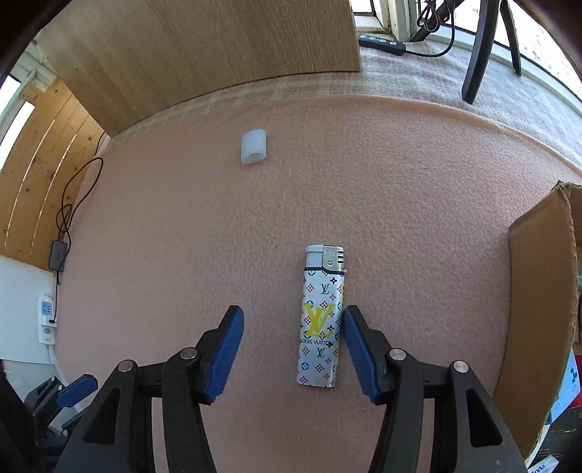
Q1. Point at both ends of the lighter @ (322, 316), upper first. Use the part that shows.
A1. (326, 245) and (315, 386)

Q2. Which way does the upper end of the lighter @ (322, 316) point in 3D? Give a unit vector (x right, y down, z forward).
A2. (0.07, -0.97, 0.23)

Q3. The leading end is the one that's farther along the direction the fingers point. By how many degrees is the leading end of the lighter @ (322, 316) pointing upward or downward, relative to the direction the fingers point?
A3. 66° upward

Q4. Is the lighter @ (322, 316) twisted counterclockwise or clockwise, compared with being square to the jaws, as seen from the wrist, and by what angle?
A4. 4° clockwise

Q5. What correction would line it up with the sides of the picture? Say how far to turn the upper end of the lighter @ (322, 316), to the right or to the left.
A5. turn it 4° to the left

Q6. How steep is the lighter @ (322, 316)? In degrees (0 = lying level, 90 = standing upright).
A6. 4°

